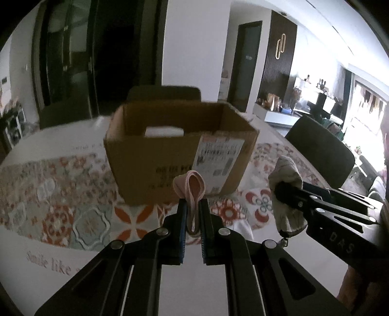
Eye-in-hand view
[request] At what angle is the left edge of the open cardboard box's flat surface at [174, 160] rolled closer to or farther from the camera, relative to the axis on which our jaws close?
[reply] 13° closer to the camera
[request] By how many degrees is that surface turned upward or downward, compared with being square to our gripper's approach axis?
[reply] 28° downward
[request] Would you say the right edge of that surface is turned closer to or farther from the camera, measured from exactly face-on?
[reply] Farther from the camera
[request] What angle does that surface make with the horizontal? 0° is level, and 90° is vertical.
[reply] 89°
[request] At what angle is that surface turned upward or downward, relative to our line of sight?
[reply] 41° downward
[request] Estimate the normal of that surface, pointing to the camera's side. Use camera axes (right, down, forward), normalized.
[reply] x=0.24, y=0.63, z=-0.74
